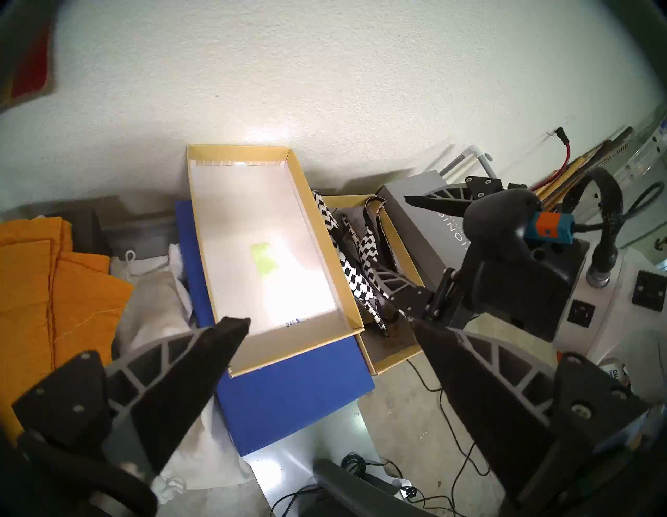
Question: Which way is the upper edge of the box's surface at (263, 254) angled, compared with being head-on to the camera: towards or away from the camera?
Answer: Away

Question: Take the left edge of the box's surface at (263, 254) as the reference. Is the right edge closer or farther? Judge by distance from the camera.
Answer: Farther

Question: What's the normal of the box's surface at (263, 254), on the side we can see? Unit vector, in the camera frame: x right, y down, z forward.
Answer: (0.38, -0.43, -0.82)

